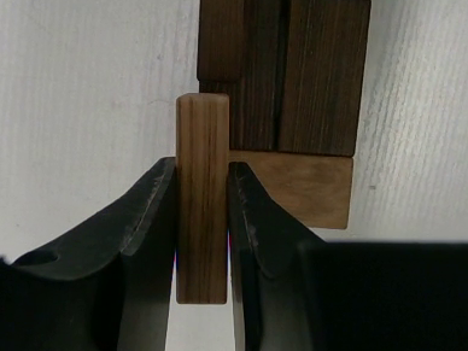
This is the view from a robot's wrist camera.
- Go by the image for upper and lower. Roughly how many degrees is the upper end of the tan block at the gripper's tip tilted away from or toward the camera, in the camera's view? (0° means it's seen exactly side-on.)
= 13 deg toward the camera
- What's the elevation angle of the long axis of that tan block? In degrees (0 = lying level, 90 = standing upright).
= 8 deg
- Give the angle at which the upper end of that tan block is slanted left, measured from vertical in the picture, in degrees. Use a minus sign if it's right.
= 2
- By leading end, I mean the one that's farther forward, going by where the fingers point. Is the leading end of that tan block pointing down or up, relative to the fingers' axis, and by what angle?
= 43 deg up
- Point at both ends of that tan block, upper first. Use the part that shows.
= (200, 93) and (206, 304)
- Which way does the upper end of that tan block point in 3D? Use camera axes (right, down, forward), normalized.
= (-0.02, -0.98, -0.18)
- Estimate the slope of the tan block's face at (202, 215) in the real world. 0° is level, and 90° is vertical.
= 11 deg
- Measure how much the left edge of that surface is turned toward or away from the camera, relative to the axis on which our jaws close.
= 2 deg toward the camera
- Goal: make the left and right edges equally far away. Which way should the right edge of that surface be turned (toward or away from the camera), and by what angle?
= 0 deg
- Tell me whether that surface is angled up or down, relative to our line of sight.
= down
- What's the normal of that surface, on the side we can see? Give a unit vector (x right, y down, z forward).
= (0.06, 0.18, -0.98)
